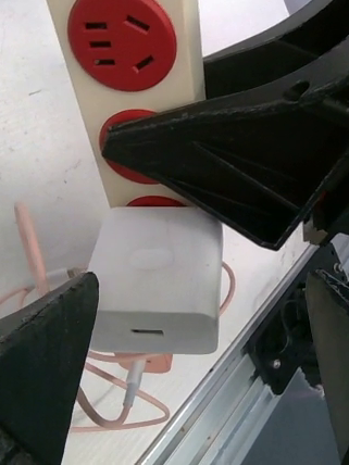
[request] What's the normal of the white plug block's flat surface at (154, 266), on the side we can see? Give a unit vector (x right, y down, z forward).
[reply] [-0.08, -0.66, -0.74]
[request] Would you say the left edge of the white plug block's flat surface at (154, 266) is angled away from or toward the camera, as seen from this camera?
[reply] Away
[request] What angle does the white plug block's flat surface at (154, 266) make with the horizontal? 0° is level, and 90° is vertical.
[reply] 54°
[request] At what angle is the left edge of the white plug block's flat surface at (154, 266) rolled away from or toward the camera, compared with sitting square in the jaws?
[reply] 1° away
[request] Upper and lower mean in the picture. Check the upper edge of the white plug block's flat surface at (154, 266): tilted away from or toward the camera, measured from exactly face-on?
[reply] Away
